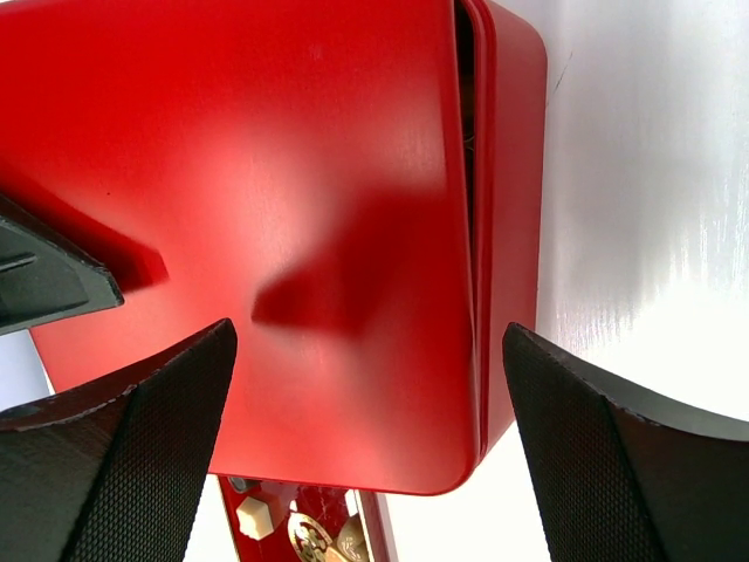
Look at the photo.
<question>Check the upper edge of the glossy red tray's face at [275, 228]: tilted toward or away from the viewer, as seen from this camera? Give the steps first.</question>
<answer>Normal (right, down, forward): (-0.26, 0.34, -0.90)
Result: Toward</answer>
